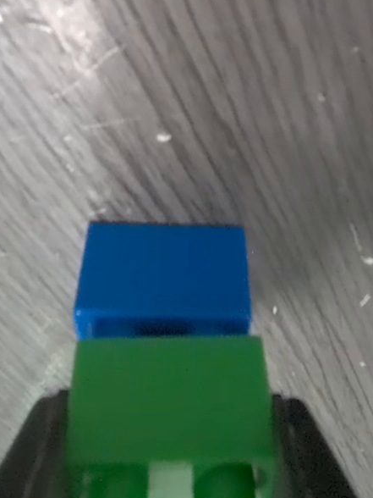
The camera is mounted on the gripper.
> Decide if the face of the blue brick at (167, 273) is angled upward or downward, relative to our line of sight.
up
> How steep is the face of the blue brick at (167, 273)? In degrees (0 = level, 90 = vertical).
85 degrees
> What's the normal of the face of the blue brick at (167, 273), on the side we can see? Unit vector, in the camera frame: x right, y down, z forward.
(0.04, -0.54, -0.84)
